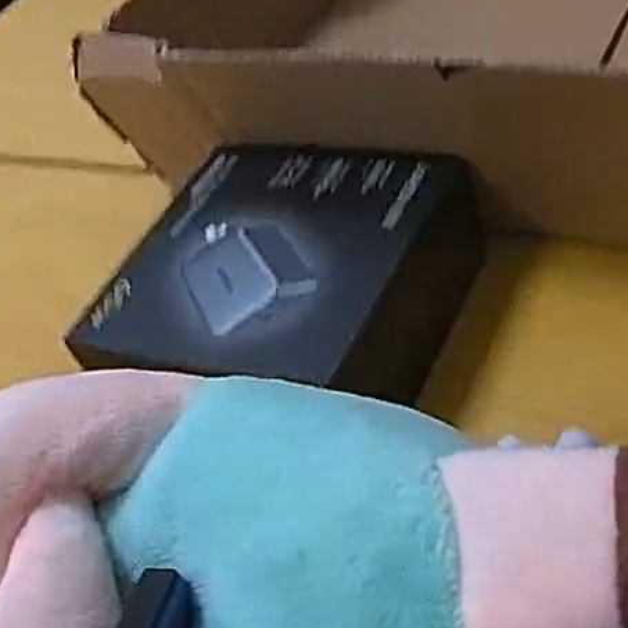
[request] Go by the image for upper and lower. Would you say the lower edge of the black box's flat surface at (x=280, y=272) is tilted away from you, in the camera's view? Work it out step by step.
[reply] Normal (right, down, forward): x=-0.30, y=-0.65, z=-0.70
Result: nope
